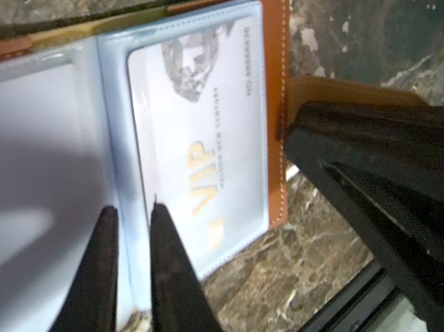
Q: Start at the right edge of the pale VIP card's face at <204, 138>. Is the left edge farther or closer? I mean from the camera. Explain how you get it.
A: Normal (right, down, forward): x=0.68, y=0.40, z=-0.62
Result: Closer
